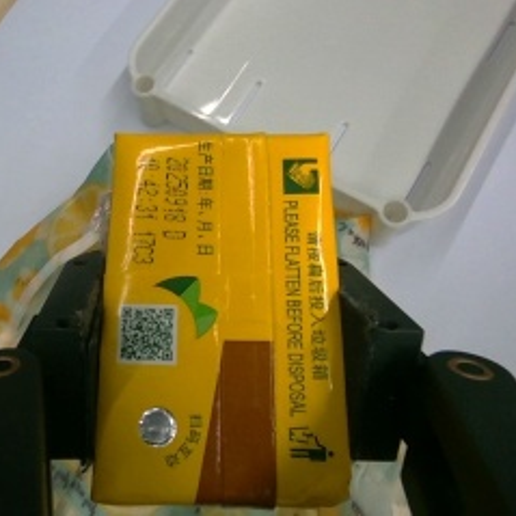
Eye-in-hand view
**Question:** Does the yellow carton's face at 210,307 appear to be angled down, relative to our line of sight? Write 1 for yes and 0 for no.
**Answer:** 0

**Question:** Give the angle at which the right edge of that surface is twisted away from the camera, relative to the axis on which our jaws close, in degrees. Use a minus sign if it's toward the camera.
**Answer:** -2

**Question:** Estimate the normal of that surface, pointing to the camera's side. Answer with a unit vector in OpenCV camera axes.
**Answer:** x=0.16, y=-0.28, z=-0.95

